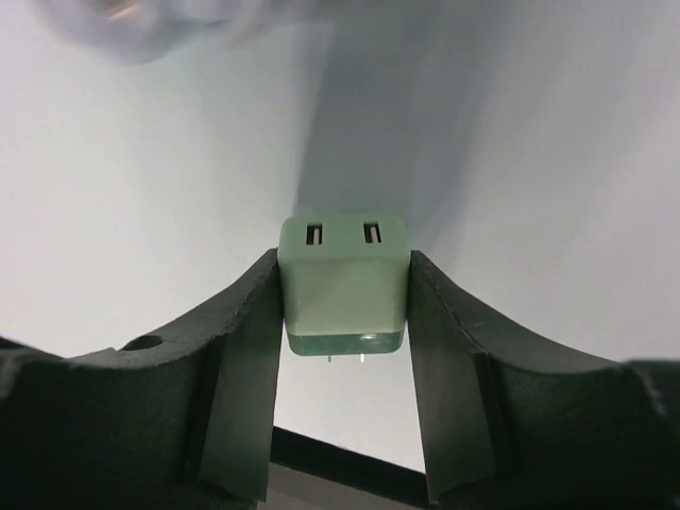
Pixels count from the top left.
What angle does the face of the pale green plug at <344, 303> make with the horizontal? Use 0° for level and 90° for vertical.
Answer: 10°
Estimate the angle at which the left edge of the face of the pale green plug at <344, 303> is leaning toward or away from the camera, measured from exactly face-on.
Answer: Away by 1°
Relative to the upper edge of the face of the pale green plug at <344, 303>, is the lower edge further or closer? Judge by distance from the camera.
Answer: Further
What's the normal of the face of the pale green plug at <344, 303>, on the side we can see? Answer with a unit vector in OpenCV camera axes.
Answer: [-0.02, 0.47, -0.88]
